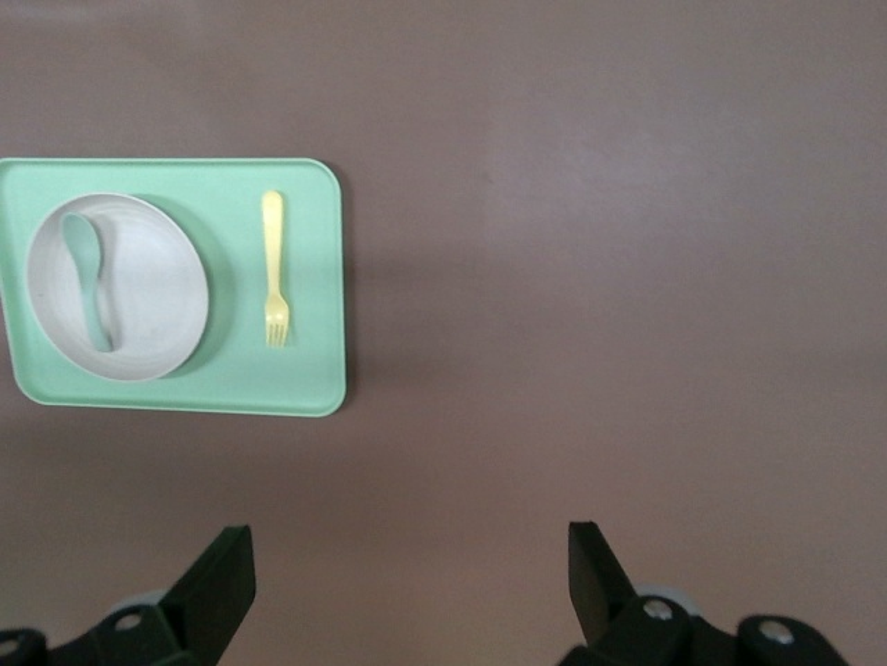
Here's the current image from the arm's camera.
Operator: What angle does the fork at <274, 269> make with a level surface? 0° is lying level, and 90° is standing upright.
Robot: 1 deg
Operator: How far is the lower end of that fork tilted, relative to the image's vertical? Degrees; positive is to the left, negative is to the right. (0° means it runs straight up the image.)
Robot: -2
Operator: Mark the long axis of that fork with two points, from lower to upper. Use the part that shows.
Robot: <276, 346> and <271, 190>
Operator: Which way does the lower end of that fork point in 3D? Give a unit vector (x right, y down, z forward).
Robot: [-0.04, 0.97, 0.23]
